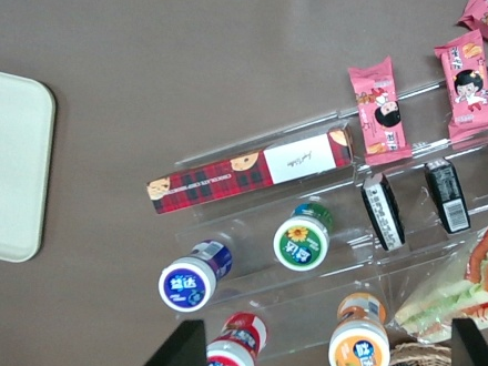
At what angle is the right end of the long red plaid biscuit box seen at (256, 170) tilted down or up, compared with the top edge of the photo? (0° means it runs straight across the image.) 16 degrees up
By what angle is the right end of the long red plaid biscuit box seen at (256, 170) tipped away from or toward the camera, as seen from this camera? 18 degrees toward the camera
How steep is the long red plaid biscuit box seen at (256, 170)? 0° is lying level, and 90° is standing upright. 0 degrees
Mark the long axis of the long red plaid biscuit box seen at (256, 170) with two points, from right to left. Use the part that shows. (352, 143) and (150, 200)
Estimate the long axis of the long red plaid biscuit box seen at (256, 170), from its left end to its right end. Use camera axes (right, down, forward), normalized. (0.91, -0.26, -0.32)
